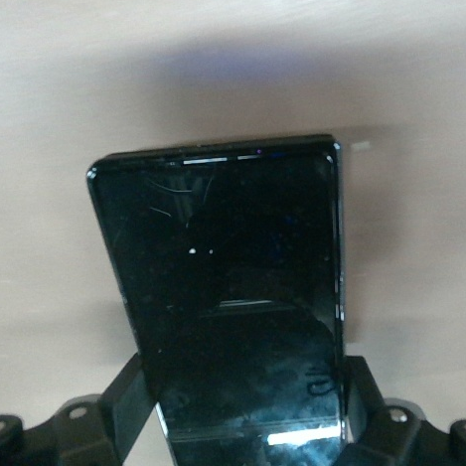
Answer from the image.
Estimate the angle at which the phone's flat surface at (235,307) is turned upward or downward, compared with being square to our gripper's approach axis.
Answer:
down by 16 degrees
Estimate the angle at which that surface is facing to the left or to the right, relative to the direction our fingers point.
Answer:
left by 1 degree
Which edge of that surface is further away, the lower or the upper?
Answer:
lower
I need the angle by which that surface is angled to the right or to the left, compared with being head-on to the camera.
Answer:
left by 7 degrees
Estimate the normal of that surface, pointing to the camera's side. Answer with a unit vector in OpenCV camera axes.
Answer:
x=-0.11, y=0.40, z=-0.91
